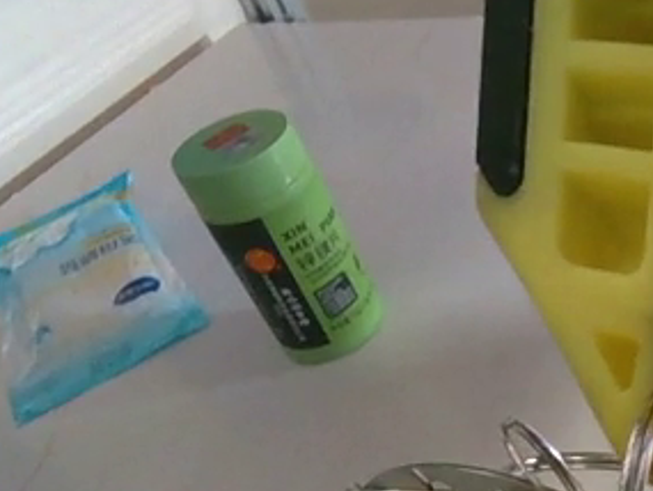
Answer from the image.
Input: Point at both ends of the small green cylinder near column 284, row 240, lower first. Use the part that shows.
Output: column 351, row 351 and column 213, row 122
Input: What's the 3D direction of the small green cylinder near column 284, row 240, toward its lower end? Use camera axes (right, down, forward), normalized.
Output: (0.42, 0.77, 0.48)
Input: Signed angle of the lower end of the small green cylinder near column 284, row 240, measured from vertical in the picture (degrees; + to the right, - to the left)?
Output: 31
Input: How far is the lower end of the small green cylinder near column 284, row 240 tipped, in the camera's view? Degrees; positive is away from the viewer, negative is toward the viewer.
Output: 28
